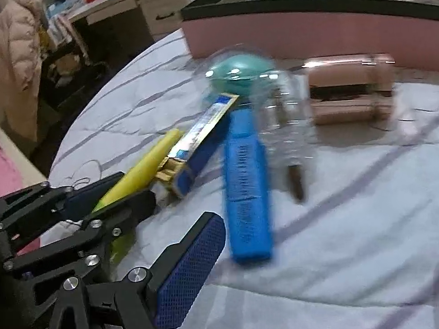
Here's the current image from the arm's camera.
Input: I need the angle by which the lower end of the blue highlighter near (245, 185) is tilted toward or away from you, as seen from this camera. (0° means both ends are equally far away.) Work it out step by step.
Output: Ends: lower (254, 262); upper (241, 107)
Axis, upper to lower (right, down, forward): [-0.01, 0.77, -0.64]
Result: 39° toward
